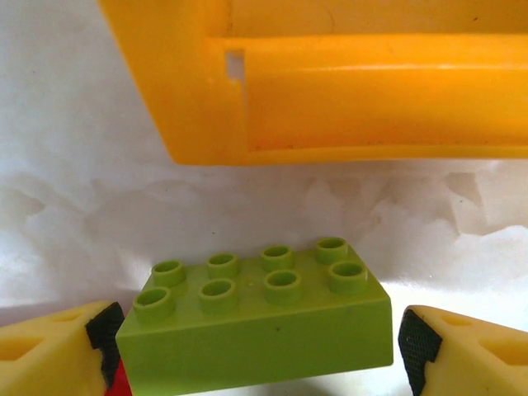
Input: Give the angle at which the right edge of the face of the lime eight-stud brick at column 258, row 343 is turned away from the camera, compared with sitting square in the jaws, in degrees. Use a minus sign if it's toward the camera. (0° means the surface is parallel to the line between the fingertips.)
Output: 2
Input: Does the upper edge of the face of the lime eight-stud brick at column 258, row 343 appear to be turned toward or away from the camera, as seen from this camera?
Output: Toward.
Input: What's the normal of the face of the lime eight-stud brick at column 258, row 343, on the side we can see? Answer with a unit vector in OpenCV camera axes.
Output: [0.04, 0.20, -0.98]
